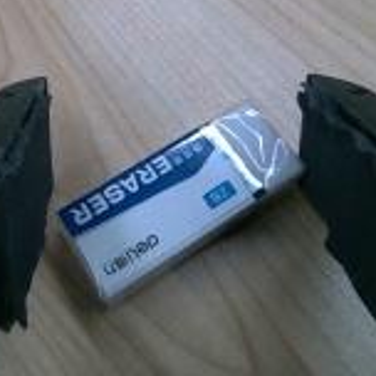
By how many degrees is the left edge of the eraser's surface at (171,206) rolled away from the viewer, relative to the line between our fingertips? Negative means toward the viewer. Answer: 1
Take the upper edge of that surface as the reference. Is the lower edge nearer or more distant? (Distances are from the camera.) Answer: nearer
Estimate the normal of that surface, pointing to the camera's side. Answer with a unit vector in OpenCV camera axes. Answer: x=0.09, y=-0.24, z=-0.97
